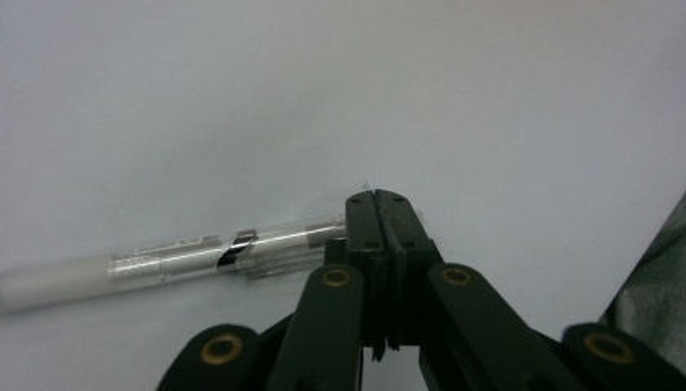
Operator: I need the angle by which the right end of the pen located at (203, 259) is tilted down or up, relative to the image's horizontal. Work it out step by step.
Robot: Ends: right (348, 237); left (0, 291)
Result: 9° up.
